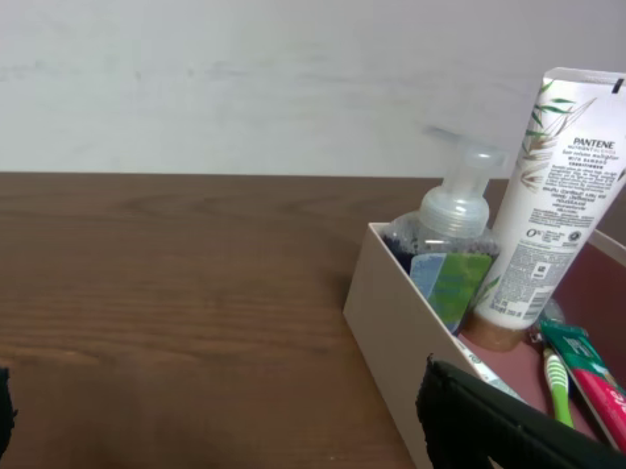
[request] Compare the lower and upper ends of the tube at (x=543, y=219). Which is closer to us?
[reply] The upper end
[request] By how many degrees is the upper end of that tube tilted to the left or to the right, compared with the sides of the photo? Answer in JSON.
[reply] {"direction": "right", "degrees": 19}
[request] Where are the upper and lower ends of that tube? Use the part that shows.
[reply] (x=596, y=69) and (x=497, y=351)
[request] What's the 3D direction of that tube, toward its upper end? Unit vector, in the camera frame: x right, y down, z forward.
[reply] (0.10, -0.91, -0.40)
